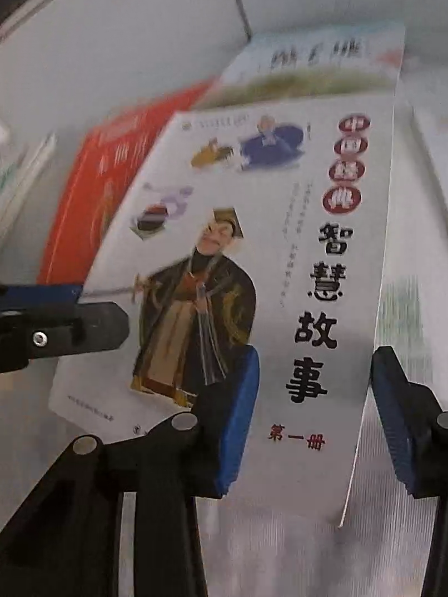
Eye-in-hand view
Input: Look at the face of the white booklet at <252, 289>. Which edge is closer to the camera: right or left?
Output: The right edge.
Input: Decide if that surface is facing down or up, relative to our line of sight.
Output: Up.
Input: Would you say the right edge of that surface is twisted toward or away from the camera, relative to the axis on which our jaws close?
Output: Toward the camera.
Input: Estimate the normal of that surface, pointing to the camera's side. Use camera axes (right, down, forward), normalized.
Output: x=-0.44, y=-0.36, z=-0.82
